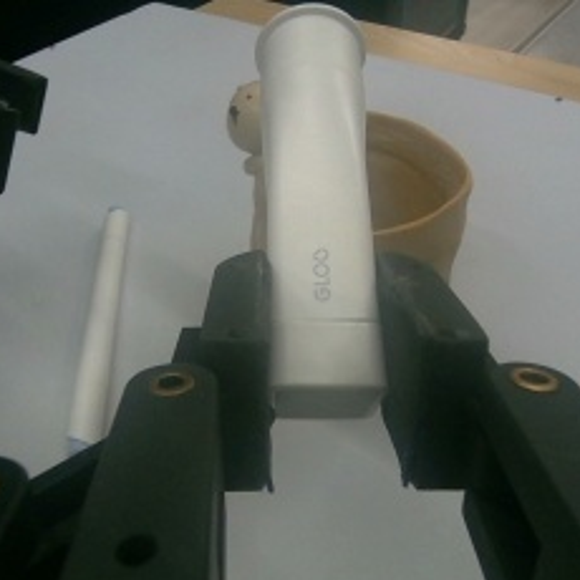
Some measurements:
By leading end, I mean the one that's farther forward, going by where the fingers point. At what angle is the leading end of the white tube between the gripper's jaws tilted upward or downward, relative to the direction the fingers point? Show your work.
Ends: upper (308, 3); lower (328, 418)
Axis, lower to upper (right, down, forward): [-0.02, -0.89, 0.45]
Fingers: [-0.02, -0.27, 0.96]
Result: Upward by 48 degrees.

